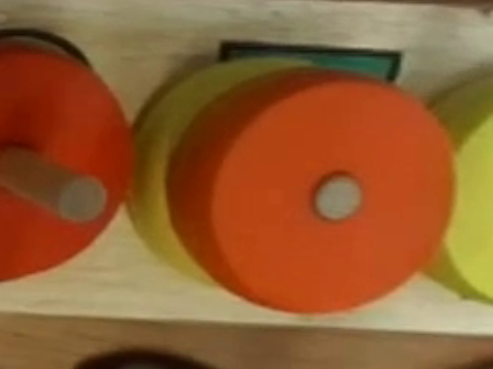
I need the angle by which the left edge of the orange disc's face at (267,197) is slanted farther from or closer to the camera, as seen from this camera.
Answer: closer to the camera by 29°
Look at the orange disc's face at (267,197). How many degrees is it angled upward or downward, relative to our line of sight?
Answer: downward by 17°
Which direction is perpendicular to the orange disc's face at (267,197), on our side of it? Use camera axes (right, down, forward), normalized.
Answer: [0.46, 0.26, -0.85]
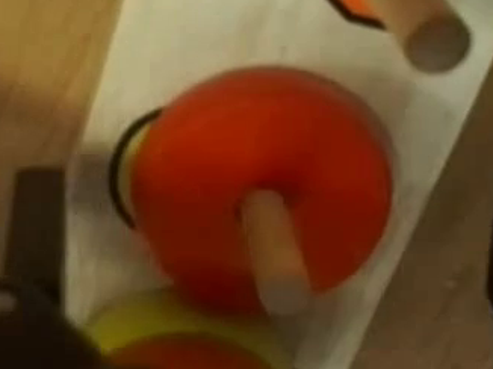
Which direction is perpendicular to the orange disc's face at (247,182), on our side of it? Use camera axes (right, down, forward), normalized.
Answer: [0.06, 0.49, -0.87]
